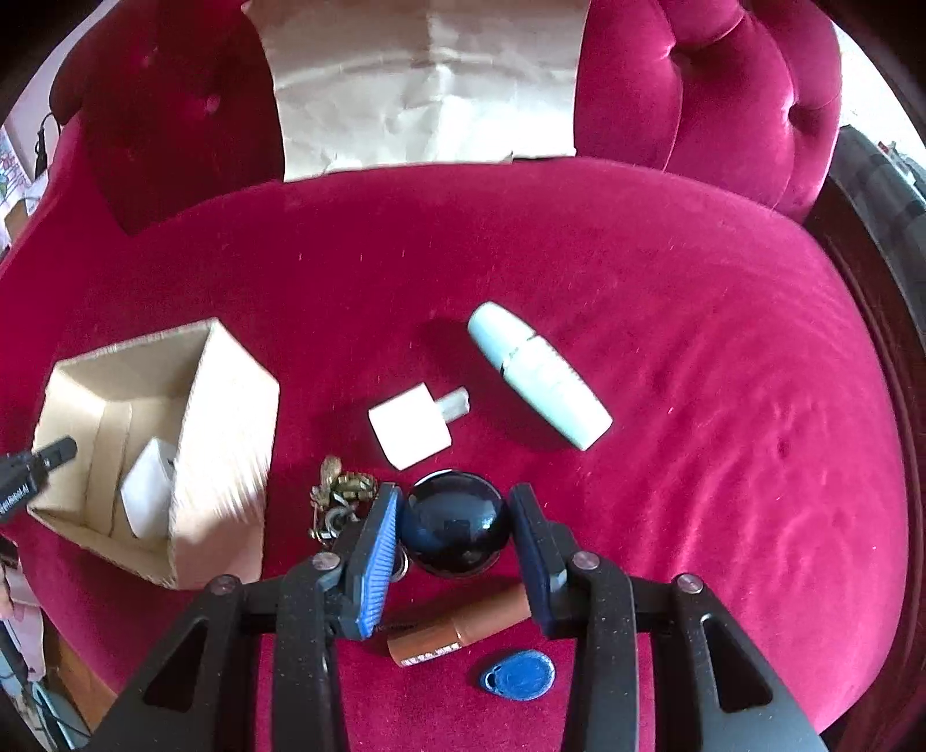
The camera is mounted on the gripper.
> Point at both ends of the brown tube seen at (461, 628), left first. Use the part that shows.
(391, 655) and (529, 595)
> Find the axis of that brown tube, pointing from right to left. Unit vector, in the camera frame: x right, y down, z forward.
(-0.90, 0.40, -0.19)
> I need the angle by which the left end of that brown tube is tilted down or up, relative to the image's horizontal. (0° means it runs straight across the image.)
24° down.
